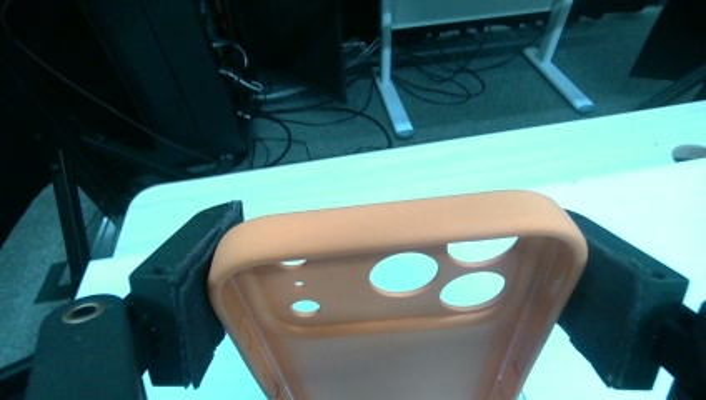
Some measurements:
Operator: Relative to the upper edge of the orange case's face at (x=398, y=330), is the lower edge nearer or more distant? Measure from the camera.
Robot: more distant
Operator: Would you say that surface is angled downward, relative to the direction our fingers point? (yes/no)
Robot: yes
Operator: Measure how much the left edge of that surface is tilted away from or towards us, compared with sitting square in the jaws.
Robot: 2° towards
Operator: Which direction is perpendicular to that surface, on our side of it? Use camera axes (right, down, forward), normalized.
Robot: (0.03, 0.56, -0.82)
